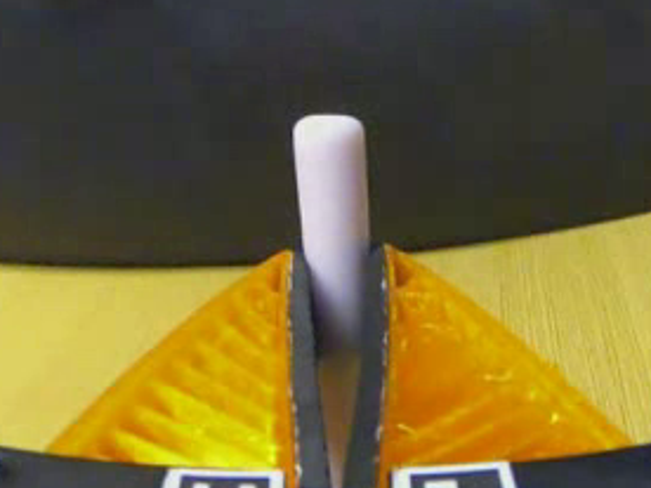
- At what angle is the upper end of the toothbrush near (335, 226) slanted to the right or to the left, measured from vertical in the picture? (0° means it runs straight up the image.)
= 4° left
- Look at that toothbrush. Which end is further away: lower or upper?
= Lower
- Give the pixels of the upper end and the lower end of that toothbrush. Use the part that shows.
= (327, 114) and (343, 336)
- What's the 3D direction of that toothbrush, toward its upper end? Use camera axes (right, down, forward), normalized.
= x=-0.06, y=-0.98, z=-0.18
